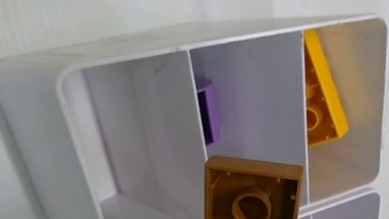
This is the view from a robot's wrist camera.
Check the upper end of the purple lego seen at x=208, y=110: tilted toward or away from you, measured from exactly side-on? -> toward
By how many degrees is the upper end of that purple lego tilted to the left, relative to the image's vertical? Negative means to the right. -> 9
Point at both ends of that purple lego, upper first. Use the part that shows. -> x=203, y=76 and x=214, y=143
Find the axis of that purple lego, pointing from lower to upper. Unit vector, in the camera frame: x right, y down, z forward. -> x=-0.16, y=-0.98, z=-0.15
